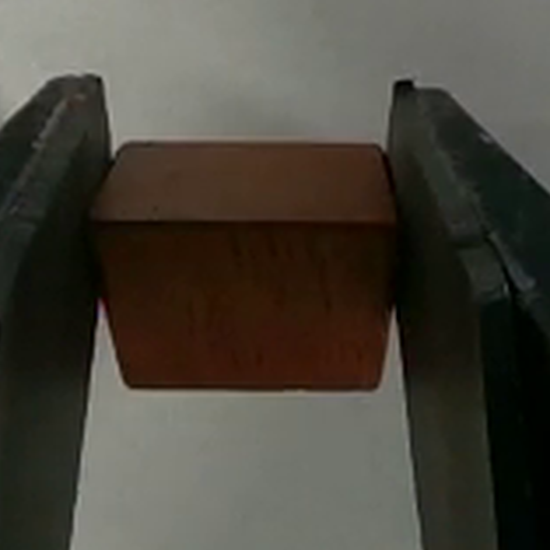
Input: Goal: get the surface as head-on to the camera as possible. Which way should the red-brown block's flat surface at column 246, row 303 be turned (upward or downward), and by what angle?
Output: turn it up by 55 degrees
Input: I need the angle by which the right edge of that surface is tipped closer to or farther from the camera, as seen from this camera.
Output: farther by 2 degrees
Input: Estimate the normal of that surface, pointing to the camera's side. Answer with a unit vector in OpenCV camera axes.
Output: [0.03, 0.80, -0.59]
